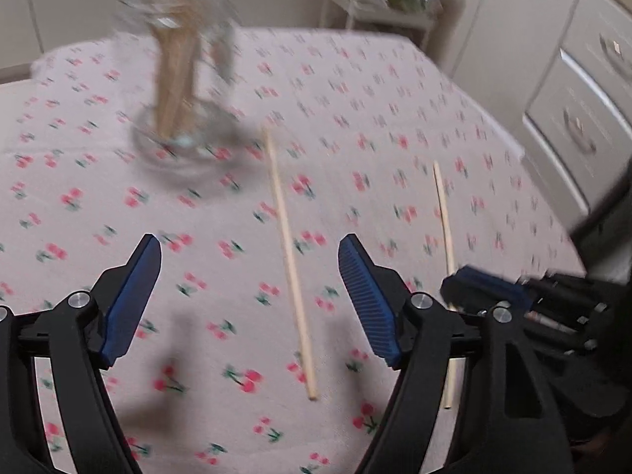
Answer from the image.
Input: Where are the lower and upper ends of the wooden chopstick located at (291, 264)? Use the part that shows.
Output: (313, 400) and (265, 126)
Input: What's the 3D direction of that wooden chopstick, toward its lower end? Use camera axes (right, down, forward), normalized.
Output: (0.22, 0.87, -0.45)
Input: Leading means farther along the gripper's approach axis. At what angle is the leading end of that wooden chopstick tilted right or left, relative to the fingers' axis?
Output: 6° left
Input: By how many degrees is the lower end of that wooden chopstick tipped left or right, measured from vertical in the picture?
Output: 10° right
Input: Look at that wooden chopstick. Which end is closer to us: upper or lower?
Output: the lower end
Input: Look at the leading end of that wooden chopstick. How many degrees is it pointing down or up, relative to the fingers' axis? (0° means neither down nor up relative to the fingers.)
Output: 31° up
